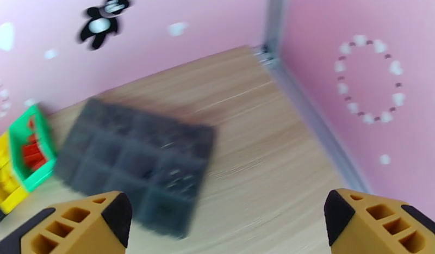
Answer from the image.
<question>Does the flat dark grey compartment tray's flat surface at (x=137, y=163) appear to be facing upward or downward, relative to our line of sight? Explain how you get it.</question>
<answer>Normal (right, down, forward): (-0.05, -0.51, -0.86)
Result: Up</answer>
